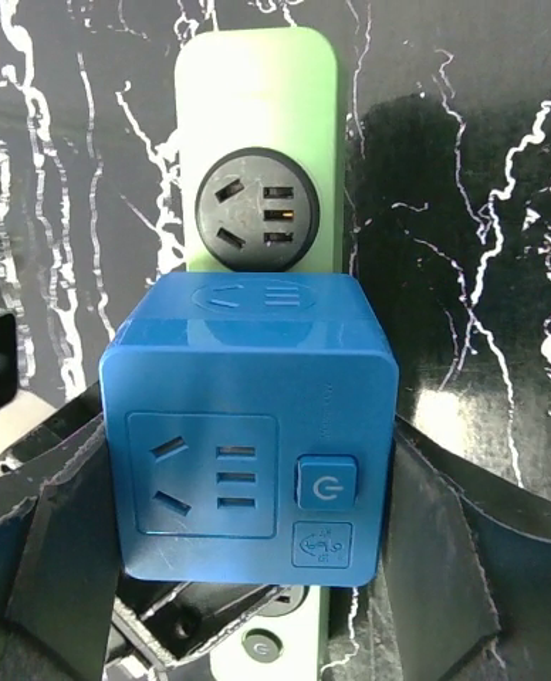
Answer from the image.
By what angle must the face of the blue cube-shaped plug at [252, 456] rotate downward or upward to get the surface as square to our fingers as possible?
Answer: Turn it downward by 30 deg.
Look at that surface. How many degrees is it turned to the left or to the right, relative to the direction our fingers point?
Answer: To the left by 5 deg.
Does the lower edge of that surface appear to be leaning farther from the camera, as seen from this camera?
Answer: Yes.
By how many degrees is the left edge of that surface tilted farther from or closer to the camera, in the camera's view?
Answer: Farther from the camera by 6 deg.
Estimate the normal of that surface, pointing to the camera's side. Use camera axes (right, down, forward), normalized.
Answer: (-0.05, 0.33, -0.94)
